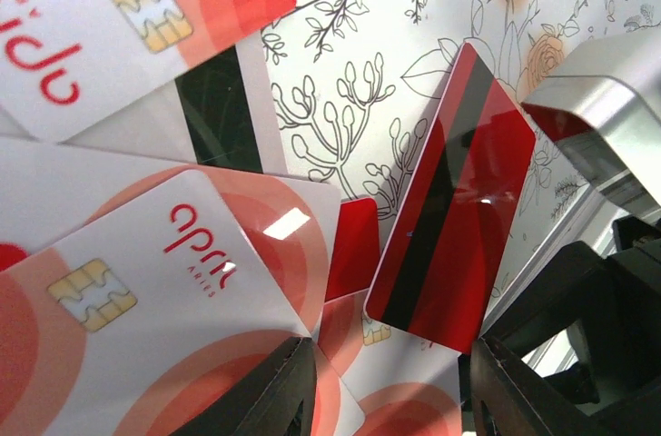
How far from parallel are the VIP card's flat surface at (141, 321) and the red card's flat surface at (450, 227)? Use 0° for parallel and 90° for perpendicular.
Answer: 5 deg.
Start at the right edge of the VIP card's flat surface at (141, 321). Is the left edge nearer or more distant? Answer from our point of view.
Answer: Nearer.
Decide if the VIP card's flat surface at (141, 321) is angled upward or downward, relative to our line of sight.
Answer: Down.
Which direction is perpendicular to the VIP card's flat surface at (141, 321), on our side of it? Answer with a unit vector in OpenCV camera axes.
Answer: [0.51, 0.20, -0.84]
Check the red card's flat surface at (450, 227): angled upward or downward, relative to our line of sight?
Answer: Down.
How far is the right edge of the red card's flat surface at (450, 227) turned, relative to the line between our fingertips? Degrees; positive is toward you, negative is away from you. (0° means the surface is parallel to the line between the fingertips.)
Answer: -36
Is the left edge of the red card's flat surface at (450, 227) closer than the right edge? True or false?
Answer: True.
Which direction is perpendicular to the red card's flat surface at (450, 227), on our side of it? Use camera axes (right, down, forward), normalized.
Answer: [0.45, 0.14, -0.88]
